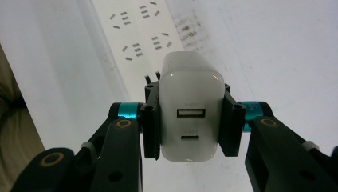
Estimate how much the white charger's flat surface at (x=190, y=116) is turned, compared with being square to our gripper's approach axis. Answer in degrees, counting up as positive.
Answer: -1
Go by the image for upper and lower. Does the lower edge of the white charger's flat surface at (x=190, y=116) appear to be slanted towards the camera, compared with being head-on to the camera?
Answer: no
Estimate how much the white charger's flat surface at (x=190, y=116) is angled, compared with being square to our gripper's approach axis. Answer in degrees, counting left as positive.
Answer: -1
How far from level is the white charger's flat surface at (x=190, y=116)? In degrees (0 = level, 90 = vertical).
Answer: 20°
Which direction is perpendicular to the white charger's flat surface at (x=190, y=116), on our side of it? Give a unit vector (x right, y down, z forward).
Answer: [0.02, 0.33, -0.94]
